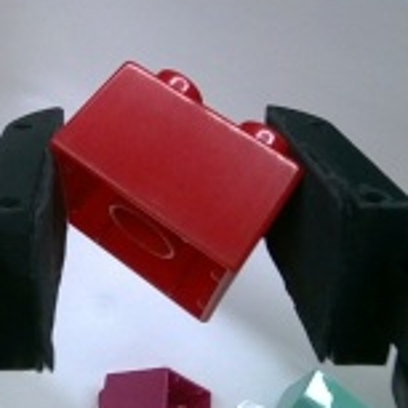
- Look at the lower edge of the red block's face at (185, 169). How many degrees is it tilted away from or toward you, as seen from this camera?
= toward by 21°
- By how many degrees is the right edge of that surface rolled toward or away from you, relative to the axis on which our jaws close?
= toward by 1°
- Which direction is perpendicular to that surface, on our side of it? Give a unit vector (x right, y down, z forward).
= [0.12, -0.31, -0.94]
